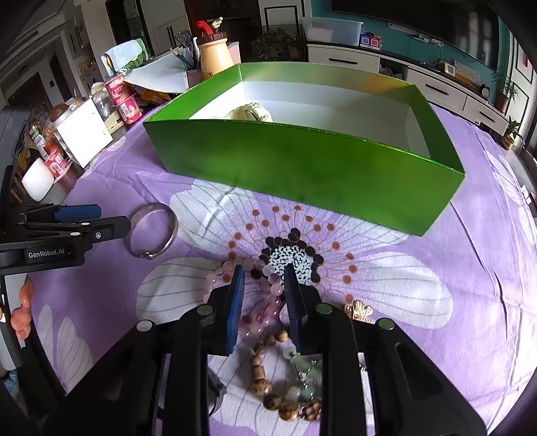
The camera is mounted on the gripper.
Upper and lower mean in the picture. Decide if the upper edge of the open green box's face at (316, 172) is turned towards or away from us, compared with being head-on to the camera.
towards
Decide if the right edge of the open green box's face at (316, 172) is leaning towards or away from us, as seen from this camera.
towards
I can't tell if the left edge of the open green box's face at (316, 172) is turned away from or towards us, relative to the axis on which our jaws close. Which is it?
away
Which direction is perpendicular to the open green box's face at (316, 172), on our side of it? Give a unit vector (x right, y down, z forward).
x=-0.38, y=0.78, z=-0.49
